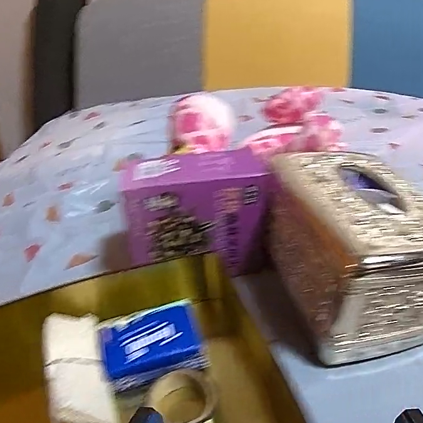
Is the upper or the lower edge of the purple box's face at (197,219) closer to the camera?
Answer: Upper
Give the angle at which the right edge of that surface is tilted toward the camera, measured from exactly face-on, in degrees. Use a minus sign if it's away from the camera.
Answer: -5
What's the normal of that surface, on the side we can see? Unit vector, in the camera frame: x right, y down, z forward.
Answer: x=0.11, y=0.46, z=-0.88
